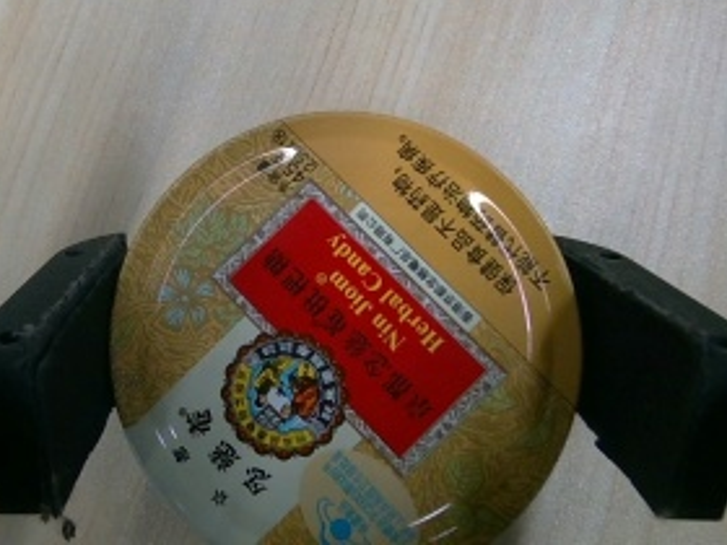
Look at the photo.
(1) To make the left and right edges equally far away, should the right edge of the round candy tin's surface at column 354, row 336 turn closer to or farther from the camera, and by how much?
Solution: turn it 4° closer to the camera
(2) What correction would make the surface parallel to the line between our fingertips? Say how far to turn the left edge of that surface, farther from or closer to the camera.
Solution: turn it 3° closer to the camera
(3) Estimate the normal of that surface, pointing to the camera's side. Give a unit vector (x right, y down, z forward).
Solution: x=0.09, y=-0.04, z=-1.00
